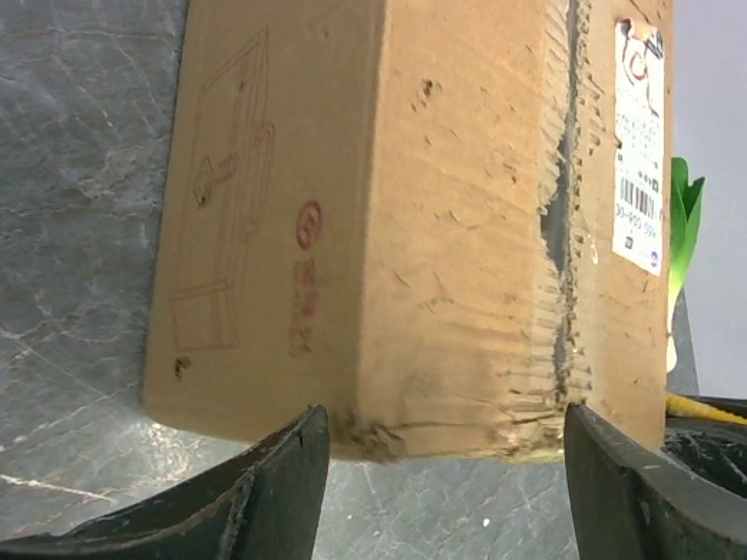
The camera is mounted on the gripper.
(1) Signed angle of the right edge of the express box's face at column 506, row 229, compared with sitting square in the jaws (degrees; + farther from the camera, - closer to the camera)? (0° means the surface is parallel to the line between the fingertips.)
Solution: 45
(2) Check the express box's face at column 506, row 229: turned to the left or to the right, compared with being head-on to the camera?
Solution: Right.
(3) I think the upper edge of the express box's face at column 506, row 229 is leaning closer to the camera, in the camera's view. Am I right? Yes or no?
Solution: No.
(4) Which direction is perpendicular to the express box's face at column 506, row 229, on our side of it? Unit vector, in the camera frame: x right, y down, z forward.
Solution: [0.60, -0.13, -0.79]
